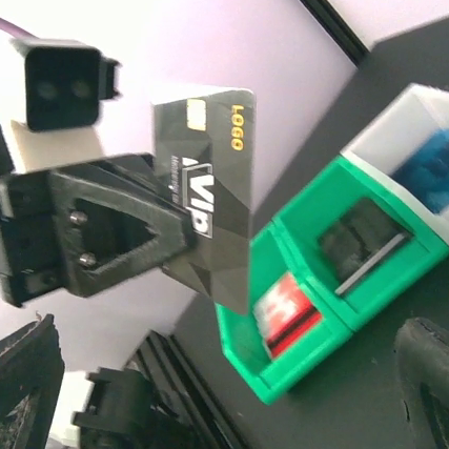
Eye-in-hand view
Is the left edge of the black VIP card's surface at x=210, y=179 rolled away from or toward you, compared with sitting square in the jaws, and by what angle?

40° away

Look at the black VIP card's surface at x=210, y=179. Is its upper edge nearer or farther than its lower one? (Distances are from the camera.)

nearer

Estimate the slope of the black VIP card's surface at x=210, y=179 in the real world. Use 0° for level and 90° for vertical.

55°

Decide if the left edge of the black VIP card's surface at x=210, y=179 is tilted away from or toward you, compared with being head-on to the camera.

away

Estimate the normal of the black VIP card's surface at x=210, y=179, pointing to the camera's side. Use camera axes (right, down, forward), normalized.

[-0.65, 0.27, -0.71]

